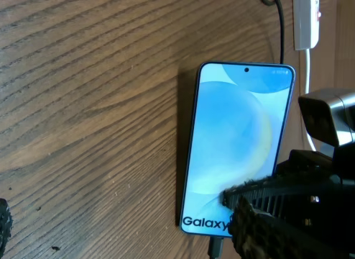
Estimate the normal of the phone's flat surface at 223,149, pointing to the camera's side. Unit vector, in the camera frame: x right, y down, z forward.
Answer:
[0.17, 0.24, -0.96]
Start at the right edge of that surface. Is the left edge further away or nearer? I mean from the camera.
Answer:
nearer
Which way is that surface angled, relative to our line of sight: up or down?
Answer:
down
